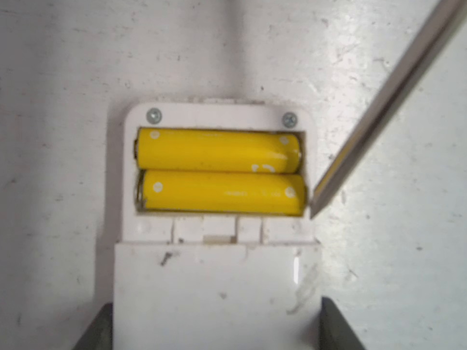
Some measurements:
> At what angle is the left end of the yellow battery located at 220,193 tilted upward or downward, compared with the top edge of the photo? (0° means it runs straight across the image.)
2 degrees upward
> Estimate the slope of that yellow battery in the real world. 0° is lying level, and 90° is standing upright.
3 degrees
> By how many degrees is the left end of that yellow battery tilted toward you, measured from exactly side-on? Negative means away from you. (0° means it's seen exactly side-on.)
4
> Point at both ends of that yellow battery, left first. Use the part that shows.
138,190 and 305,195
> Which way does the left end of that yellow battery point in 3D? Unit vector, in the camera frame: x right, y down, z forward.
(-0.99, -0.02, -0.11)
